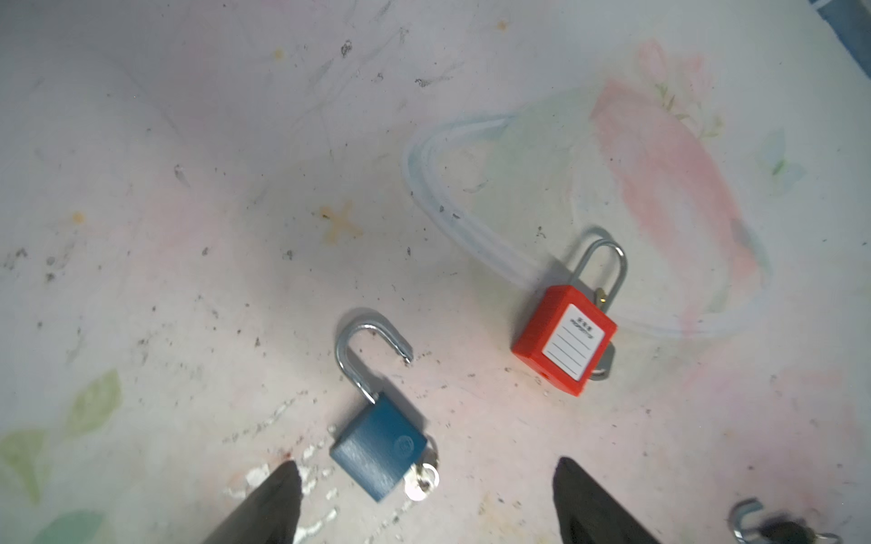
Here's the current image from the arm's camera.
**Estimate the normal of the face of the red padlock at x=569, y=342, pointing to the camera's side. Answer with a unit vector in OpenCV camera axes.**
(0.24, -0.07, -0.97)

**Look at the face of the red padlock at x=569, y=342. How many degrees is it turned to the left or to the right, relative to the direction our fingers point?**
right by 12 deg

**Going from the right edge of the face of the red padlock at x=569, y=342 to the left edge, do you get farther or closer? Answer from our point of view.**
closer

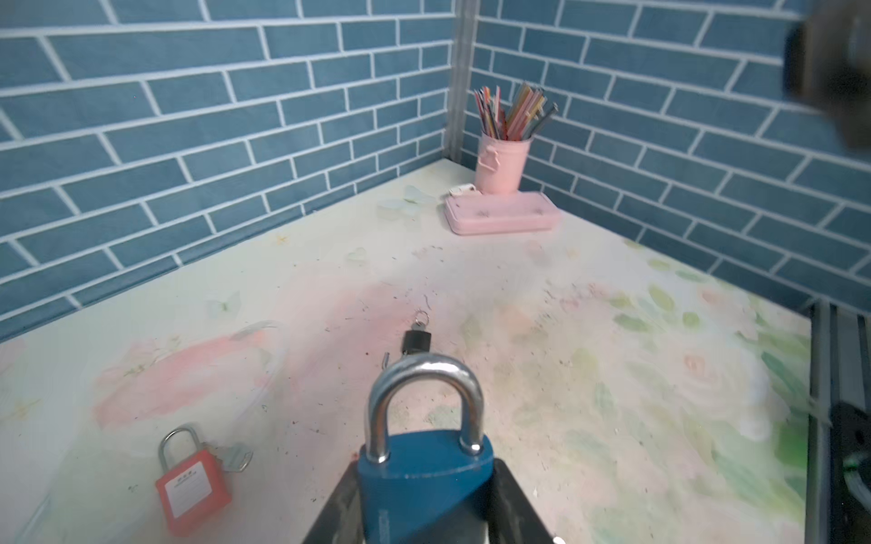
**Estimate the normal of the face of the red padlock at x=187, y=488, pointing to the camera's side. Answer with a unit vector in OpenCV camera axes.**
(0.09, -0.76, -0.64)

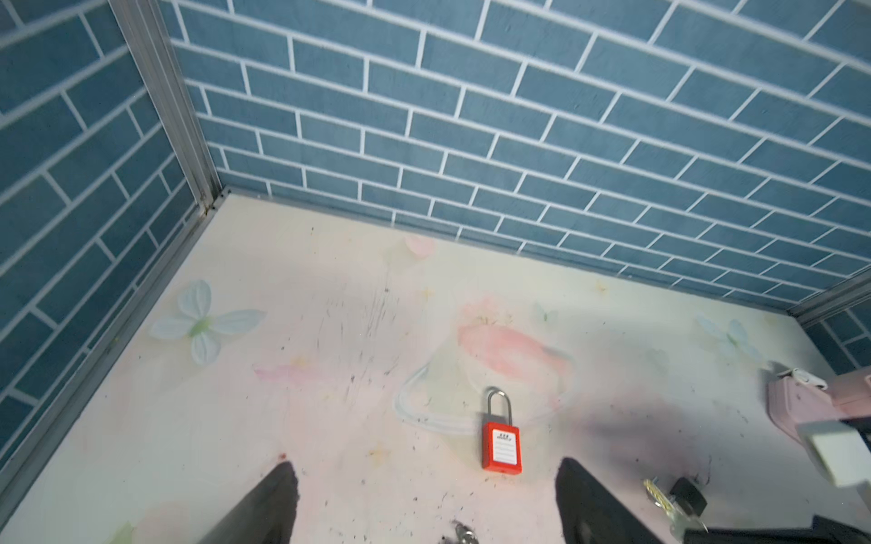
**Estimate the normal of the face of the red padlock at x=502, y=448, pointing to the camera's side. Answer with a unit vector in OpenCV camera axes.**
(0.23, -0.63, -0.74)

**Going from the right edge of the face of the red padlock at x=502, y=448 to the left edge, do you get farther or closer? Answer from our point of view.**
closer

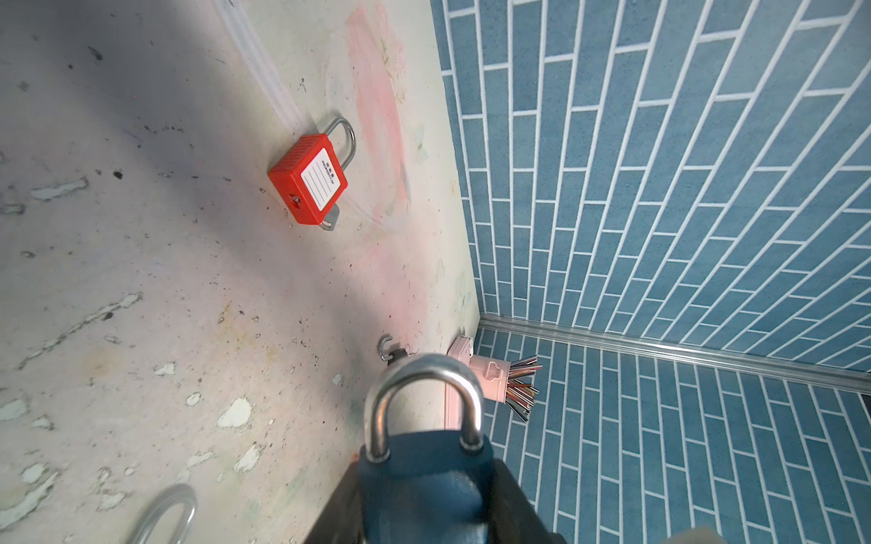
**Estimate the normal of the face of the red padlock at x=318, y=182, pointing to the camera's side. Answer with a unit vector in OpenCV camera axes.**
(0.93, 0.11, -0.35)

